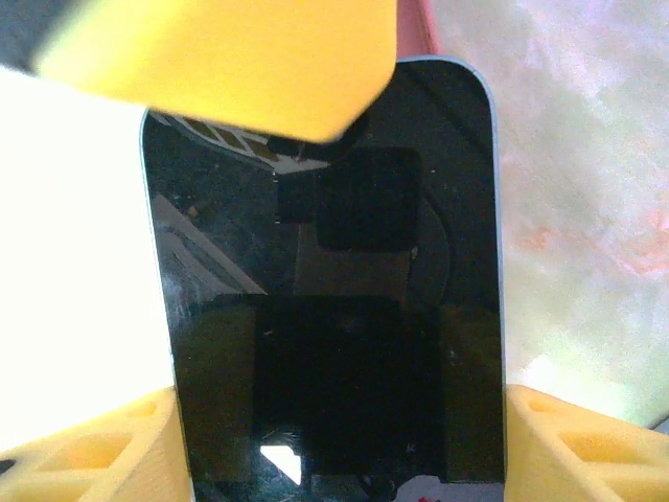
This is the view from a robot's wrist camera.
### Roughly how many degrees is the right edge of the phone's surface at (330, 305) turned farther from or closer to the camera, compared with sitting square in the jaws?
0 deg

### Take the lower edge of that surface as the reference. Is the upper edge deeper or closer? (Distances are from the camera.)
closer

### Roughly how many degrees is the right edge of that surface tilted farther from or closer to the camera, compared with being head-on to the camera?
closer to the camera by 2 deg

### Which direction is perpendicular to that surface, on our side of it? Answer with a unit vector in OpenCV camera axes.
x=-0.02, y=0.08, z=-1.00

